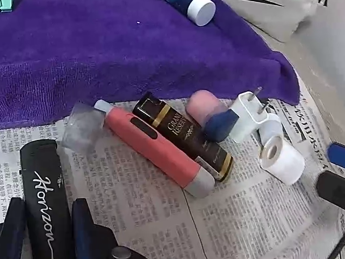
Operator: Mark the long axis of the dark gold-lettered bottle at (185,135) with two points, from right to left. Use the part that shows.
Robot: (229,172) and (138,100)
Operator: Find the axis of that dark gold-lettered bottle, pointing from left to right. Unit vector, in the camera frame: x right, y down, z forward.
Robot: [0.81, 0.59, 0.05]
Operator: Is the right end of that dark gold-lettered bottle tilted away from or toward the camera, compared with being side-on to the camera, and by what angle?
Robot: away from the camera by 6 degrees
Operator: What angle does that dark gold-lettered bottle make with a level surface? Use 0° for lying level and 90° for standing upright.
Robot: 2 degrees
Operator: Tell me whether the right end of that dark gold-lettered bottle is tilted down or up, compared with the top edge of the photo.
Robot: down
